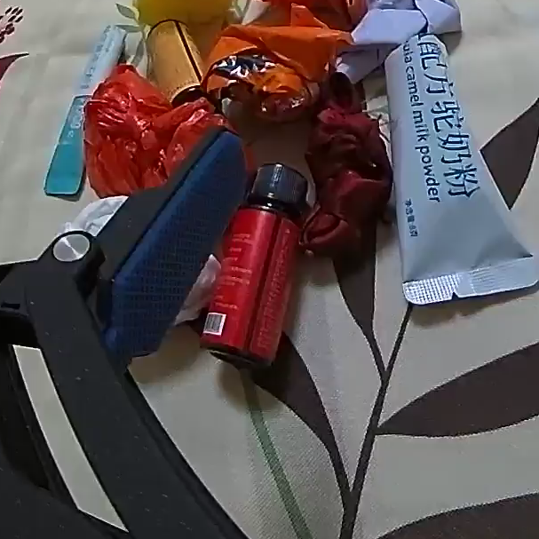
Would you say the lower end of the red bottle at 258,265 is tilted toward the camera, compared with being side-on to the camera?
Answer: yes
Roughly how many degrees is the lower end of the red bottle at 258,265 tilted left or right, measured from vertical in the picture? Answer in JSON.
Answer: {"direction": "left", "degrees": 13}
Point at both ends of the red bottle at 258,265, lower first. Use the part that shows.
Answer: 236,365 and 283,165
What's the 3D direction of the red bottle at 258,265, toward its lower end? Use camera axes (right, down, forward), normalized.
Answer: [-0.23, 0.90, -0.37]
